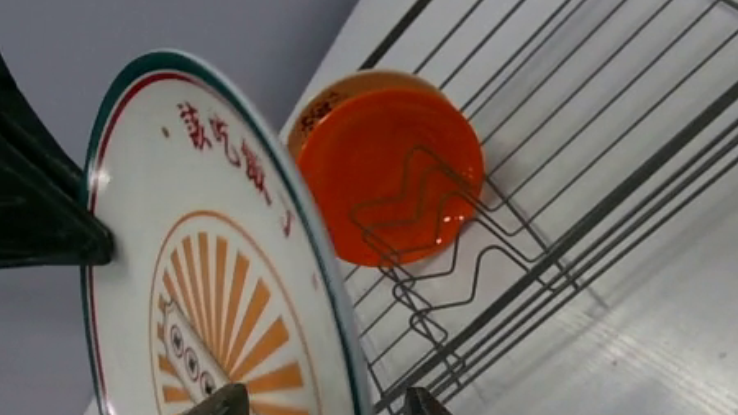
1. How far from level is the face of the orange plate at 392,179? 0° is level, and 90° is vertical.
70°
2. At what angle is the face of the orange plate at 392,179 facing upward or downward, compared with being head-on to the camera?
22° downward
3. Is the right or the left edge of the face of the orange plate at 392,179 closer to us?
The left edge
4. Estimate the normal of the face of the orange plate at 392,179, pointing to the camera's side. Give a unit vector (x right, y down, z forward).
[0.16, 0.40, -0.90]
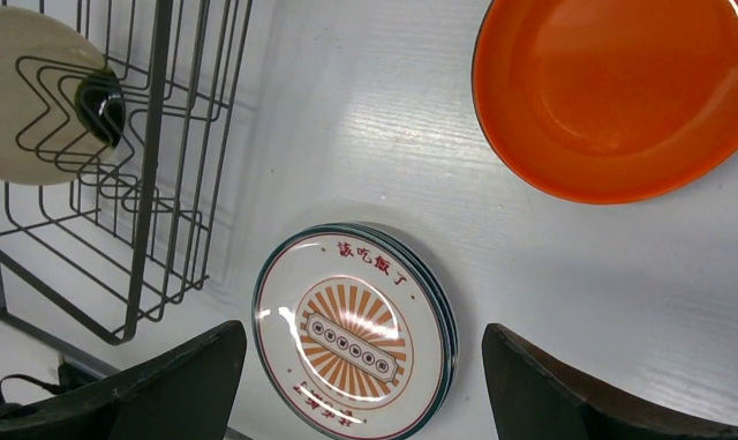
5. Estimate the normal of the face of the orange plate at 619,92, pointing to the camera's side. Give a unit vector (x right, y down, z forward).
[-0.49, 0.08, -0.87]
